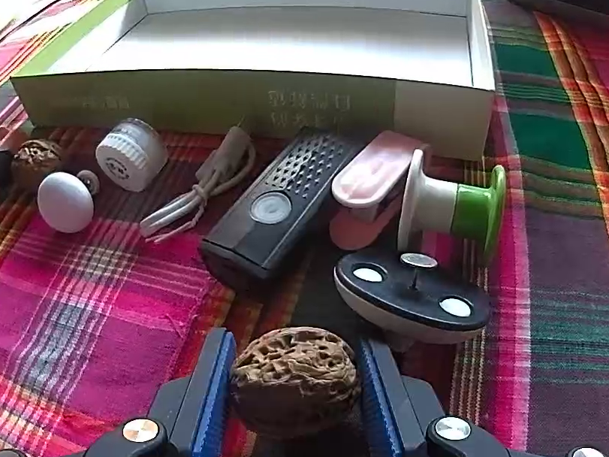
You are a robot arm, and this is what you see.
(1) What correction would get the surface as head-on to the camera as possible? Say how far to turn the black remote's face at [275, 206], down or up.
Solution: Turn it down by 43 degrees
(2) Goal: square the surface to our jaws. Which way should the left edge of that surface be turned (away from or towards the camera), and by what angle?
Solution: Turn it towards the camera by 7 degrees
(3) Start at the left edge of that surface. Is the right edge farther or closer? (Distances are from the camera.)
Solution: Closer
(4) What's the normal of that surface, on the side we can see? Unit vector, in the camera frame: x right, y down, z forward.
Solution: [-0.10, -0.64, -0.76]
